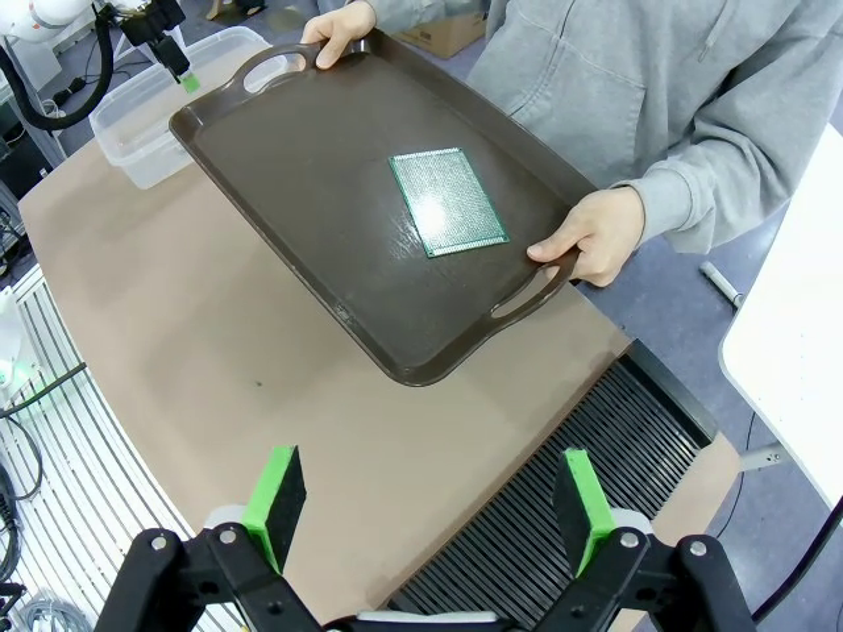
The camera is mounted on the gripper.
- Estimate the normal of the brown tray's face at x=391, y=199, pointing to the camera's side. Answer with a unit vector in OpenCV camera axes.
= (0.15, -0.39, -0.91)
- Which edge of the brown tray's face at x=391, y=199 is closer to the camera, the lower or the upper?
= The lower edge.
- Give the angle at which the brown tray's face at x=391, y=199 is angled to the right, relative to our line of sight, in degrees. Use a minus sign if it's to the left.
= 7
